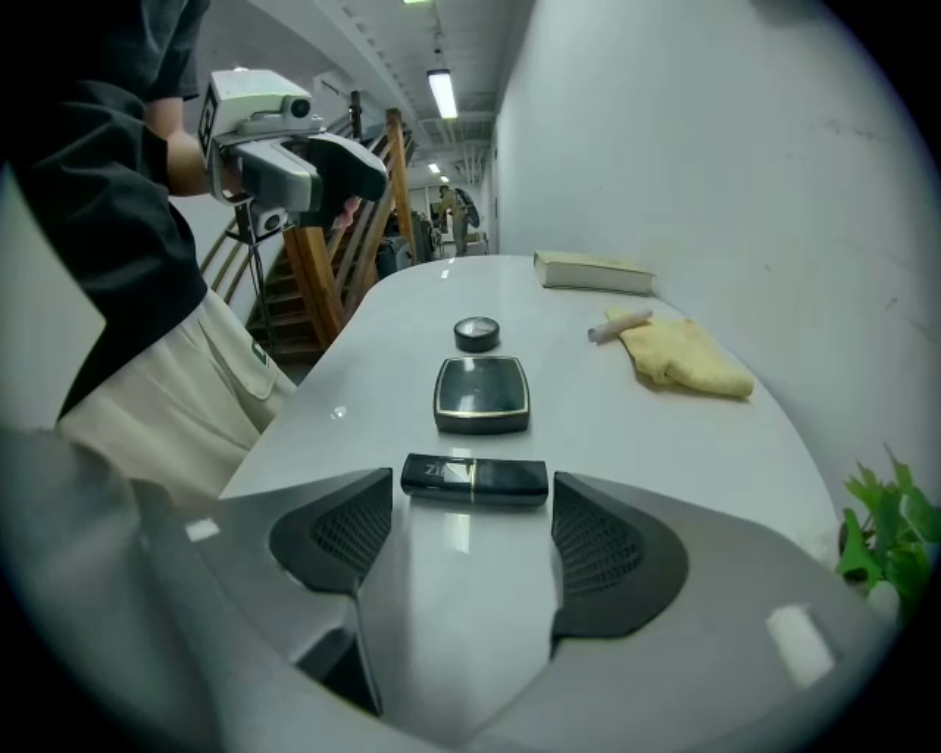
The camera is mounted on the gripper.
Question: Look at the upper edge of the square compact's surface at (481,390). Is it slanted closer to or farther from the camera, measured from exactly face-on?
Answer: farther from the camera

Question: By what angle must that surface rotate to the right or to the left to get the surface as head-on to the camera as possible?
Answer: turn it 2° to the right

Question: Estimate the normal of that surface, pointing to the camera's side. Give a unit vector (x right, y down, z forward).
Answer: x=-0.06, y=-0.76, z=-0.65

